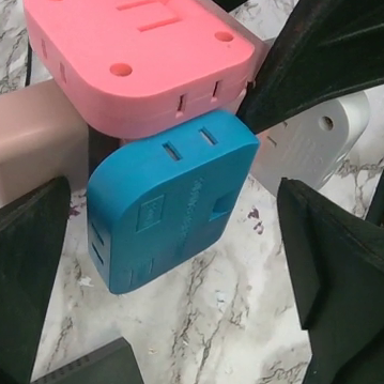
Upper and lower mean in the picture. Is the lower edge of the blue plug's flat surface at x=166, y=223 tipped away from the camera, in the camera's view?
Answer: yes
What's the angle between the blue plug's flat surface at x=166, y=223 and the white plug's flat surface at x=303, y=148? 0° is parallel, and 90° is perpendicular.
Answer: 78°
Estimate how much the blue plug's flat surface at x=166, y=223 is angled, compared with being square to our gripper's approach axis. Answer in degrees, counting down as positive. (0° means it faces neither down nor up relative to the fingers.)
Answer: 1
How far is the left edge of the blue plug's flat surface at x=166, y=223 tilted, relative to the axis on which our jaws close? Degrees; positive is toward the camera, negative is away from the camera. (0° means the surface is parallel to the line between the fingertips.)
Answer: 34
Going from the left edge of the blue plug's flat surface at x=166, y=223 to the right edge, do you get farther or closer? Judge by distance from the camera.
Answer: farther
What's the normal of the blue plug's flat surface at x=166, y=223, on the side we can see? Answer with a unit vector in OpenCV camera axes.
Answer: [0.55, 0.71, -0.44]
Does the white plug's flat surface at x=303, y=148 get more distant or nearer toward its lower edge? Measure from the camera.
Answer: more distant
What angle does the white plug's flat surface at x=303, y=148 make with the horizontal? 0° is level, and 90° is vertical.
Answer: 79°
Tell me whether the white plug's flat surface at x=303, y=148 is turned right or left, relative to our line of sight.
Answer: left
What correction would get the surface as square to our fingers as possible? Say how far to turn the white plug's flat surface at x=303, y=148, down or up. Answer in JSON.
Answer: {"turn": "down", "degrees": 14}
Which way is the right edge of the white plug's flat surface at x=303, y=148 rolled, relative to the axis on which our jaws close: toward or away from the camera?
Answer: toward
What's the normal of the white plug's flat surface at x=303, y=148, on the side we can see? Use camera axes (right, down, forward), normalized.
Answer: [-0.69, 0.51, -0.52]
